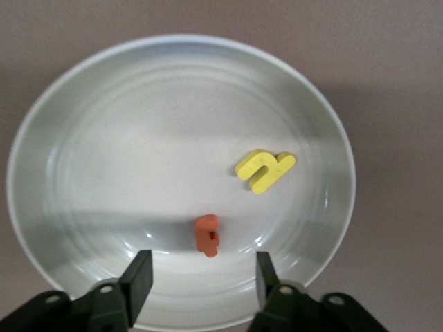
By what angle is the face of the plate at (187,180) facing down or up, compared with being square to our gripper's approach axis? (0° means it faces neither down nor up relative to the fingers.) 17° down
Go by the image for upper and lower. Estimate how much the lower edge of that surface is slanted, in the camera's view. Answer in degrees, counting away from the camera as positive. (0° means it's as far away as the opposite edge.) 26
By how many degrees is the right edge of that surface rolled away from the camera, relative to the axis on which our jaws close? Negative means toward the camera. 5
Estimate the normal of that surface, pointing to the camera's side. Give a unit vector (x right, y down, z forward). x=0.09, y=0.40, z=-0.91
